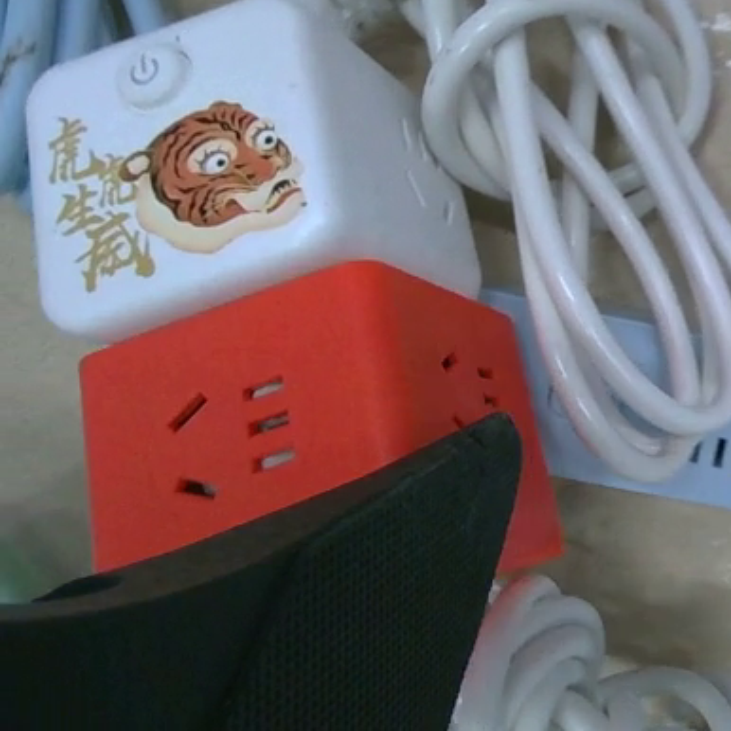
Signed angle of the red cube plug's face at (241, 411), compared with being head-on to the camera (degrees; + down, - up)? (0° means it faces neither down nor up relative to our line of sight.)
-7
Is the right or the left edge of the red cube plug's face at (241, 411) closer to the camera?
The right edge.
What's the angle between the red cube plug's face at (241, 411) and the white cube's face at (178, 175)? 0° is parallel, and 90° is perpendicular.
1 degree.
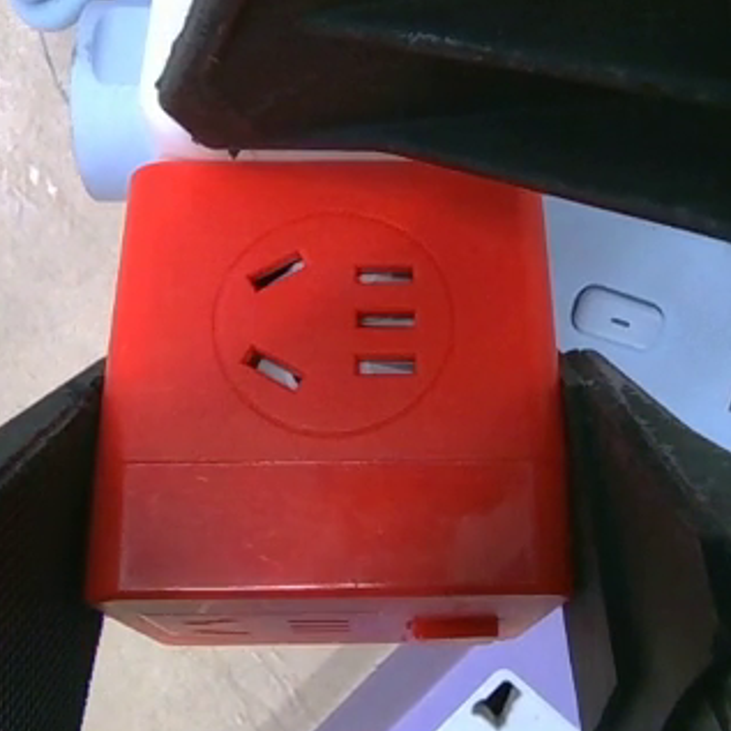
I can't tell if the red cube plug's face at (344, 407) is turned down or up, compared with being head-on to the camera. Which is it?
Up.
